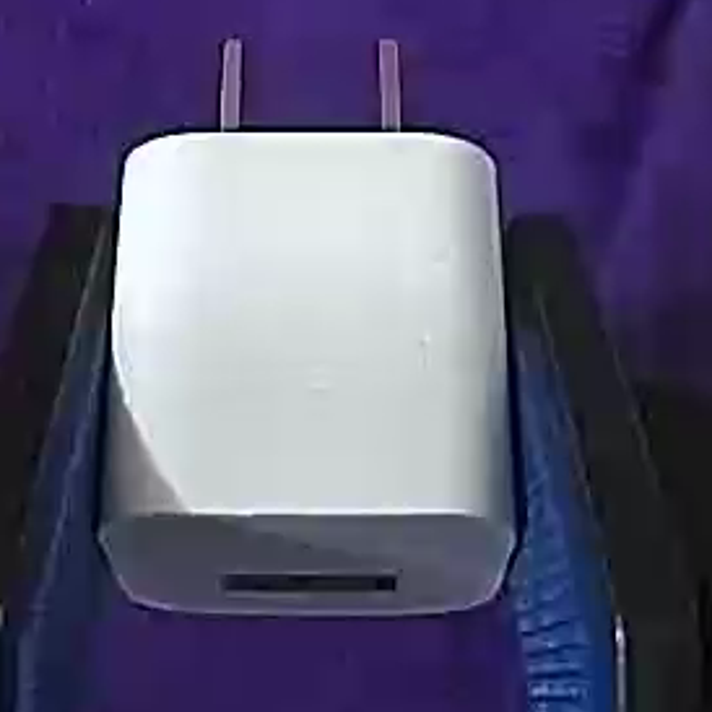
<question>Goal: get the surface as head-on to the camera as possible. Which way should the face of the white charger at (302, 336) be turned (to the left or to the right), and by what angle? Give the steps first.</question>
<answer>Normal (right, down, forward): [-0.01, -0.22, -0.98]
Result: turn it right by 2°</answer>
